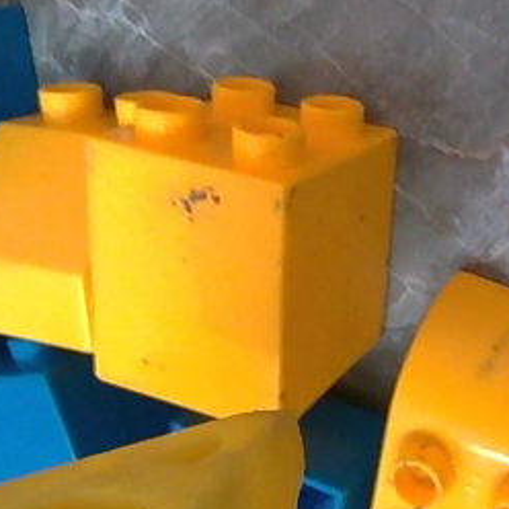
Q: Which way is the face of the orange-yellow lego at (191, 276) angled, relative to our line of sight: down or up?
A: Down.
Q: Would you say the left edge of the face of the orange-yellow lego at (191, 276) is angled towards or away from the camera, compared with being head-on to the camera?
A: Away from the camera.
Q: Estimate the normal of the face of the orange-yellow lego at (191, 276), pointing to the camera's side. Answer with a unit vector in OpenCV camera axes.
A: (-0.56, 0.35, -0.75)
